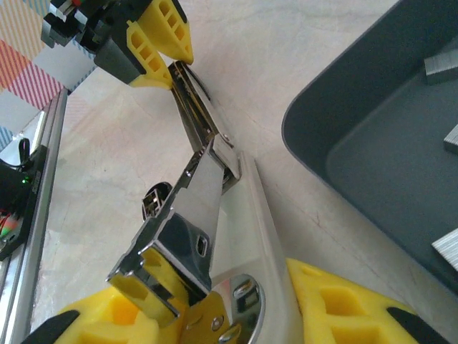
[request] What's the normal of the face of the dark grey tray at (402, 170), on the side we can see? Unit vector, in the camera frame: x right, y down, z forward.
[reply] (-0.56, -0.47, -0.68)
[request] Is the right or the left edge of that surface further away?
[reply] left
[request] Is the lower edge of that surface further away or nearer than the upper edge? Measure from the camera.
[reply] nearer
